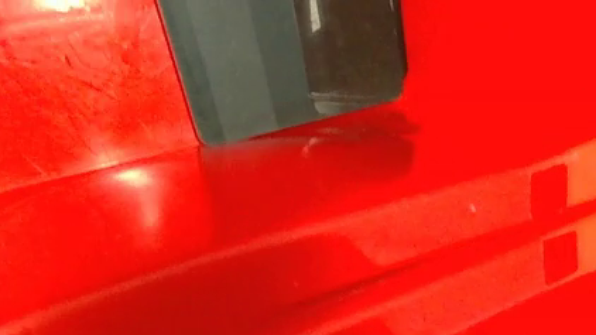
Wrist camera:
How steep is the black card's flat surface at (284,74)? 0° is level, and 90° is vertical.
3°
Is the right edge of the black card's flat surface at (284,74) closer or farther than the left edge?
Farther
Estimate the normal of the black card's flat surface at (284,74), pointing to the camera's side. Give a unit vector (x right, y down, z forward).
(0.34, 0.14, -0.93)
